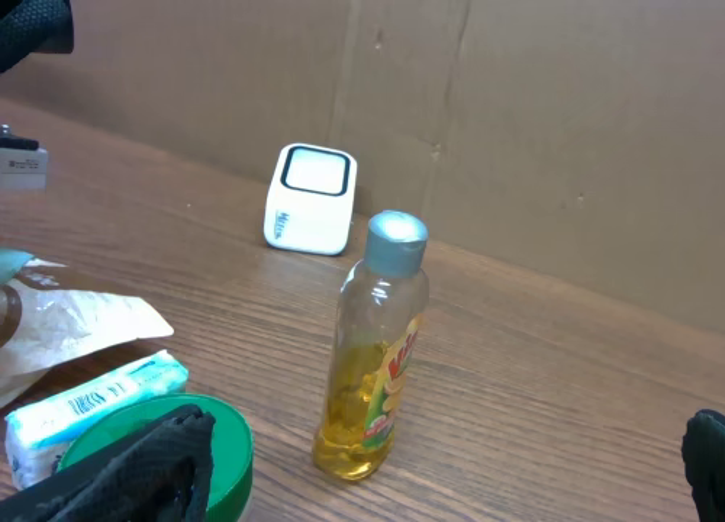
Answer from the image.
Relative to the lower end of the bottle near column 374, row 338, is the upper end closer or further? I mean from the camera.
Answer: closer
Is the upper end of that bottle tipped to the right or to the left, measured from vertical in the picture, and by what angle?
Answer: to the right by 13 deg
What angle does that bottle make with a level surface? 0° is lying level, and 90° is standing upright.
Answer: 83 deg
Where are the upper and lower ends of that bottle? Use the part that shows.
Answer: column 402, row 212 and column 343, row 479
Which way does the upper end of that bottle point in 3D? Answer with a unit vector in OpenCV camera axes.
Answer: (0.18, -0.92, -0.36)
